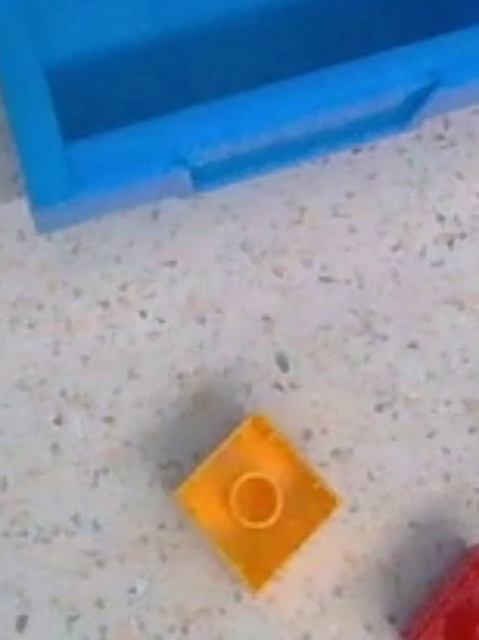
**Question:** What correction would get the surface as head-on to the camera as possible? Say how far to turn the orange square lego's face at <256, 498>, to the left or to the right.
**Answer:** Turn it left by 7°

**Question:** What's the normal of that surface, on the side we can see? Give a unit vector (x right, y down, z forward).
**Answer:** x=0.10, y=-0.06, z=-0.99

